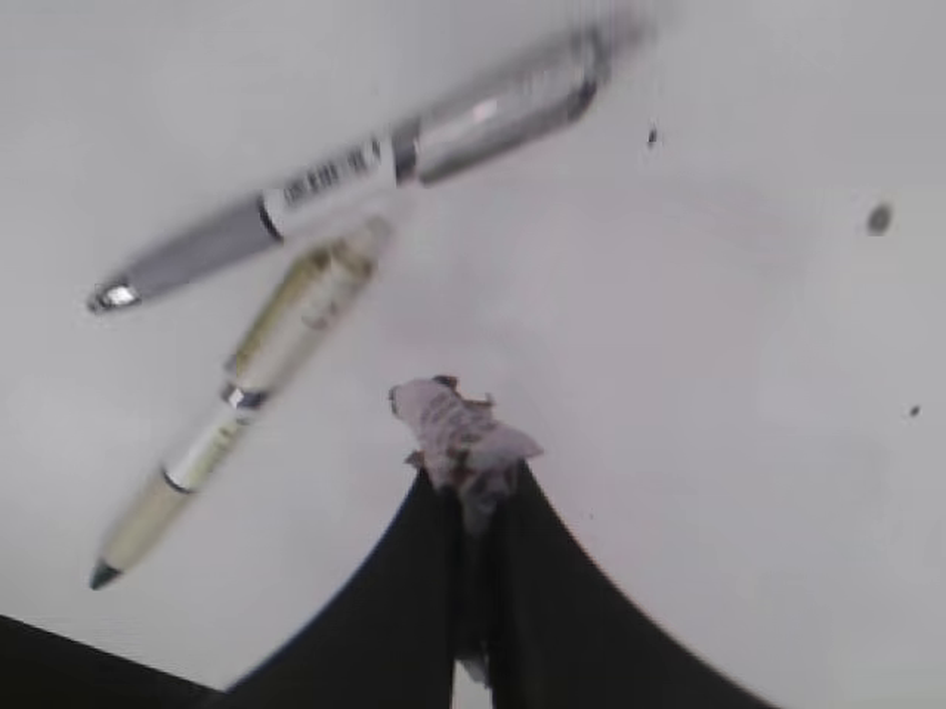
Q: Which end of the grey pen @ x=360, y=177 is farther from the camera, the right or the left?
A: left
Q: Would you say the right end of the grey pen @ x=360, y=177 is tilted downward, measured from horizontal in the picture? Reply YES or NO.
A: NO
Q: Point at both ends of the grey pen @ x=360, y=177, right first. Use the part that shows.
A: x=619, y=54 and x=87, y=304
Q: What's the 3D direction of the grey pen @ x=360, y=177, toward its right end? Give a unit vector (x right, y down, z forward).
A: x=0.91, y=-0.37, z=-0.21
